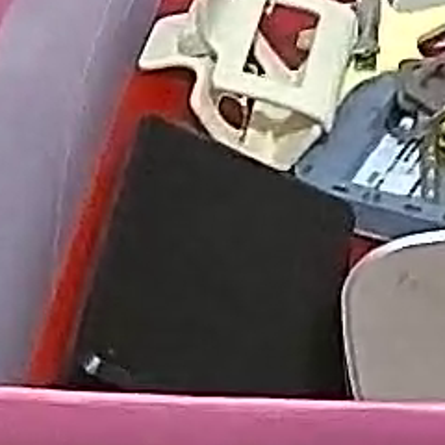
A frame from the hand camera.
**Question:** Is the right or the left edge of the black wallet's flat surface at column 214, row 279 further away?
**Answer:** the right edge

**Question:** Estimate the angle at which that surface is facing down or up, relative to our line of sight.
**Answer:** 42° up

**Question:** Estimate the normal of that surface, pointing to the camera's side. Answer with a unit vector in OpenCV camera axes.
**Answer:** [0.37, -0.65, -0.66]

